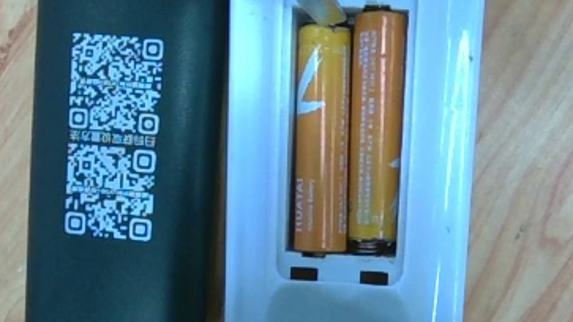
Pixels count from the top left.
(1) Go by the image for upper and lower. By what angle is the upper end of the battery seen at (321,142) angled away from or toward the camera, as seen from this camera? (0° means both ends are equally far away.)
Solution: away by 4 deg
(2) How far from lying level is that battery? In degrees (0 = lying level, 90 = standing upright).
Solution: 0 deg
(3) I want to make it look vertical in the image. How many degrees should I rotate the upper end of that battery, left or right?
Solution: turn it left by 1 deg
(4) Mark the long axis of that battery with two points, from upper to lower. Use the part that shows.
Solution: (324,24) and (318,253)
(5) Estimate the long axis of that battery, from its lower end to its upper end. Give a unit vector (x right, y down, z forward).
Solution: [0.03, -1.00, 0.05]
